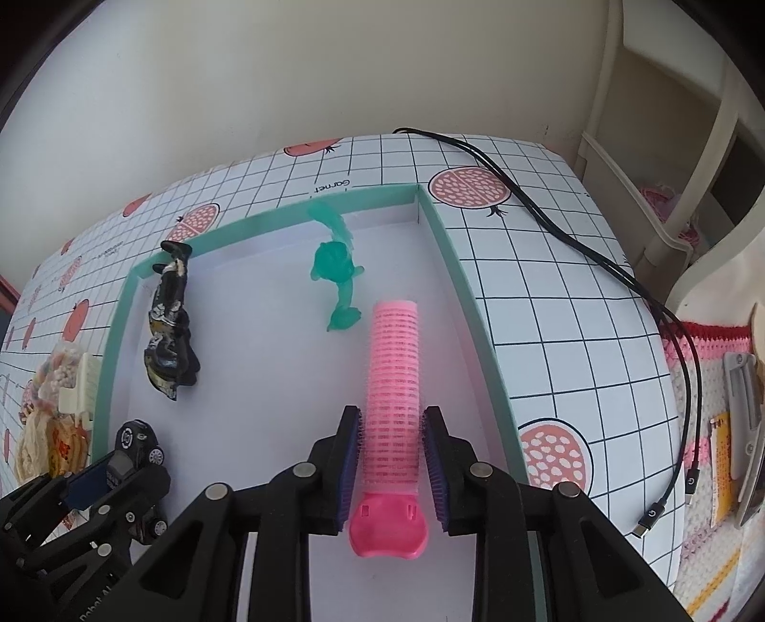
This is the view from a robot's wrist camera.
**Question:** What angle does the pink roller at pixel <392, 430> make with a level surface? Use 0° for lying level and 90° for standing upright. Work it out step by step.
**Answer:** Ends: lower <385, 558>; upper <398, 300>
Axis, upper to lower (right, down, forward): (-0.06, 0.84, -0.54)
Up: (-0.08, -0.53, -0.84)
Result: 1°

